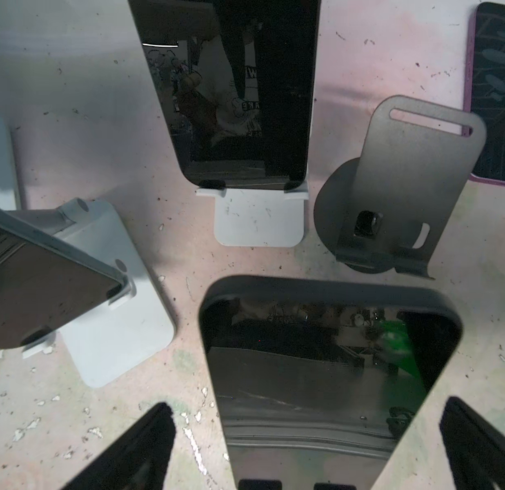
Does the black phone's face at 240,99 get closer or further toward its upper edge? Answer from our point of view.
closer
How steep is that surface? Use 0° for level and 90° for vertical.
58°
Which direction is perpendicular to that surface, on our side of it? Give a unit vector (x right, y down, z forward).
(-0.03, 0.76, -0.65)
